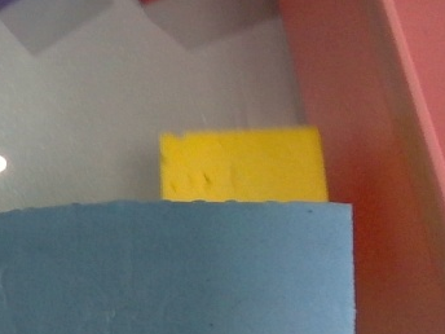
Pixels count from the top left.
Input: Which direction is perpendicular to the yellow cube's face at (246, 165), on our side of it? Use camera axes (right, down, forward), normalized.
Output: (0.09, -0.42, -0.90)
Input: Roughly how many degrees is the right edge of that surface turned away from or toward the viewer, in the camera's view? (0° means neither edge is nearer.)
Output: Away by 8 deg
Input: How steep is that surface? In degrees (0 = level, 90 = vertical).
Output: 2 deg
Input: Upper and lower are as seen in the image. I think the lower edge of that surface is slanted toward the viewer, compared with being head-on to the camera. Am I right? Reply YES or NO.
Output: YES
